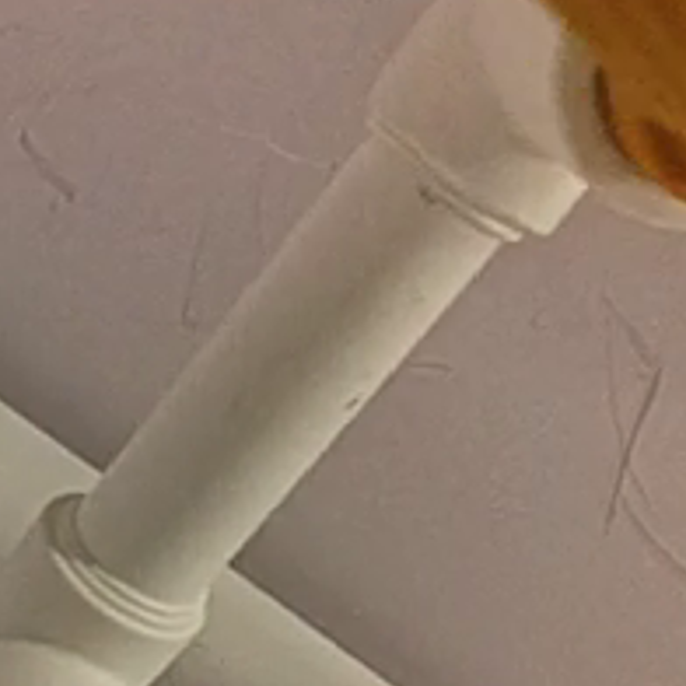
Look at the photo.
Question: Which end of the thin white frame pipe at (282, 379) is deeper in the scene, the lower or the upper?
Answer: lower

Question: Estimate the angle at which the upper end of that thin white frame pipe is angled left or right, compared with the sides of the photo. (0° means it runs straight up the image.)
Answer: right by 38 deg

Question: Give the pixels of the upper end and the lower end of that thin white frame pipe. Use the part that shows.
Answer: (441, 175) and (123, 583)

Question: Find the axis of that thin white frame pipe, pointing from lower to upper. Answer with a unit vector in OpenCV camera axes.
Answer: [0.60, -0.76, -0.25]

